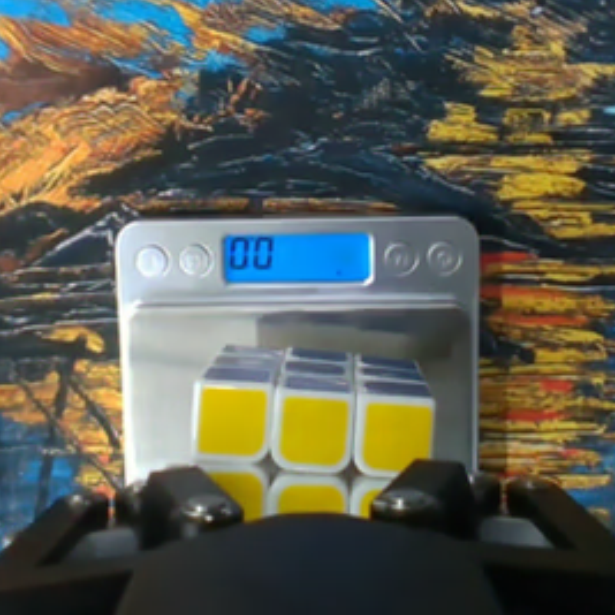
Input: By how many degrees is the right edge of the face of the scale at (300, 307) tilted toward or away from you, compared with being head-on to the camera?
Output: 2 degrees toward.
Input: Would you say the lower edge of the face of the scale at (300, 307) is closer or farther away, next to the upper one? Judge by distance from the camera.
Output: Farther away.
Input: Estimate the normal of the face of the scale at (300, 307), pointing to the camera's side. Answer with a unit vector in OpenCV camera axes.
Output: x=-0.03, y=0.19, z=-0.98
